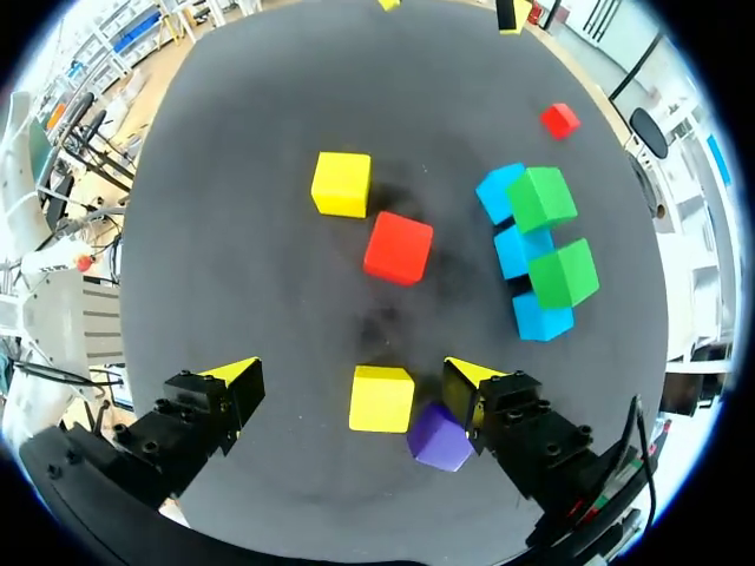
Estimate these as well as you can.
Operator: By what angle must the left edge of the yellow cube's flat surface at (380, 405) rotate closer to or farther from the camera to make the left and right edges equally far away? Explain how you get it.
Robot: Normal (right, down, forward): (0.05, -0.14, -0.99)
Result: turn it 4° farther from the camera
